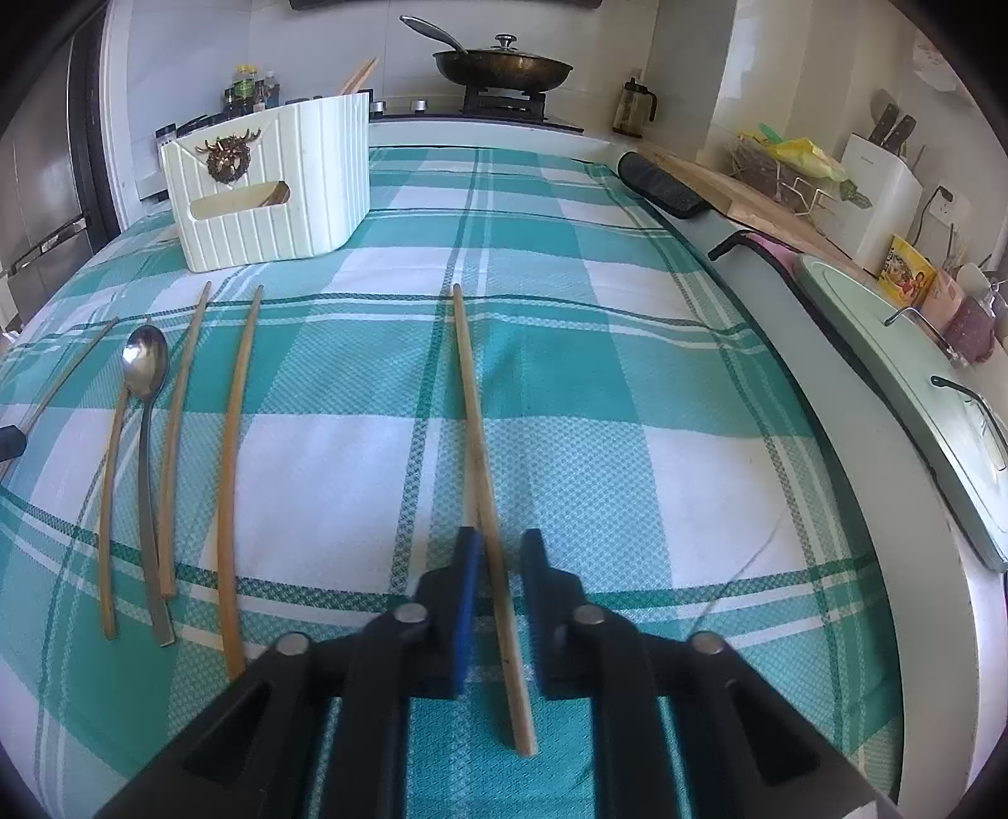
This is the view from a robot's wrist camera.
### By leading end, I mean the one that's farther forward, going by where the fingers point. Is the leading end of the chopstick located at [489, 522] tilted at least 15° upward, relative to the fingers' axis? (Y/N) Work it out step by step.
Ends: upper [456, 283]; lower [528, 757]
Axis, lower to upper (right, down, forward): (-0.15, -0.74, 0.66)
Fingers: (-0.02, -0.19, 0.98)
Result: Y

